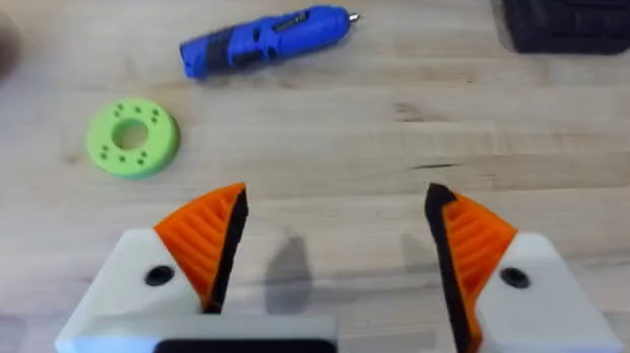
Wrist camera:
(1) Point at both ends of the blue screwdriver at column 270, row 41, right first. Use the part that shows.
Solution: column 357, row 20 and column 181, row 63
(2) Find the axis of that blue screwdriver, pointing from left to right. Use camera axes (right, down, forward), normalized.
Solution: [0.95, -0.29, 0.10]
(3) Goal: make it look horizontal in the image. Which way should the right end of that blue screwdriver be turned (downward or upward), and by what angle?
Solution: Turn it down by 14°.
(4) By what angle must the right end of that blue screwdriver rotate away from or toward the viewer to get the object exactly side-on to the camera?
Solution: Turn it toward the viewer by 5°.
